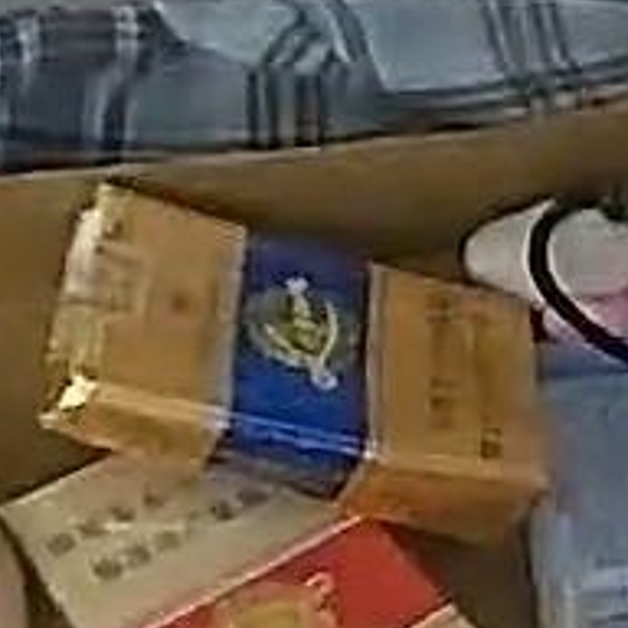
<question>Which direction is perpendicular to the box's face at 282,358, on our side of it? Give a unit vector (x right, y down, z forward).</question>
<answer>[0.35, -0.64, -0.69]</answer>
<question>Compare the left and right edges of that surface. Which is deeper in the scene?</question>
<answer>right</answer>
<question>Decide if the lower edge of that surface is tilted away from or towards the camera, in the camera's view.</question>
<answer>towards</answer>
